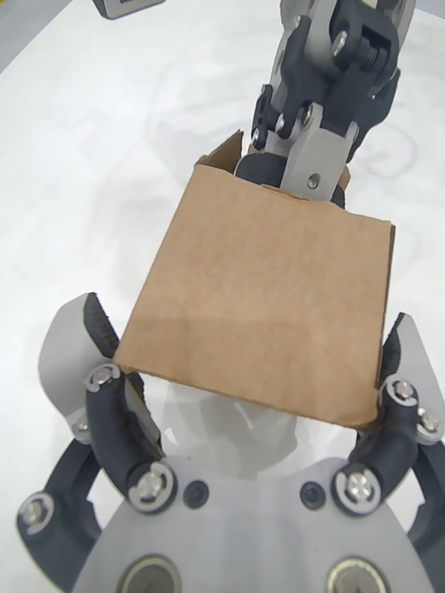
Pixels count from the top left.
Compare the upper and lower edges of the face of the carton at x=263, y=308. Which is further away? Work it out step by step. Normal (right, down, forward): [-0.03, -0.36, -0.93]
Result: the upper edge
